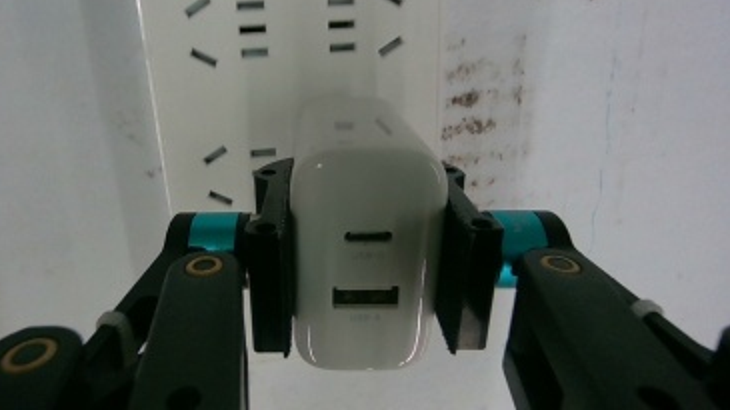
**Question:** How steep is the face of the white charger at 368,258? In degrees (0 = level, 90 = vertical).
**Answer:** 5°

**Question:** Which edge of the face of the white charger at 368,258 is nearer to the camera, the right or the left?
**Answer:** left

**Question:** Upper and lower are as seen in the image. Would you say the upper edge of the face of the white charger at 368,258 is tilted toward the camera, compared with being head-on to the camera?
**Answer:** yes

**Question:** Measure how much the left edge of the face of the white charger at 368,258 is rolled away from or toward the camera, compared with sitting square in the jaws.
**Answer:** toward by 1°

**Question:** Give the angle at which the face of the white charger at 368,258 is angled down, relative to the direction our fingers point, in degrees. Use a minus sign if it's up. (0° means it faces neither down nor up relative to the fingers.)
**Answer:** -2

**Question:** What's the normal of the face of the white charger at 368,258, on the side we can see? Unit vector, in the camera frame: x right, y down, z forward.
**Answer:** (0.15, 0.35, -0.92)

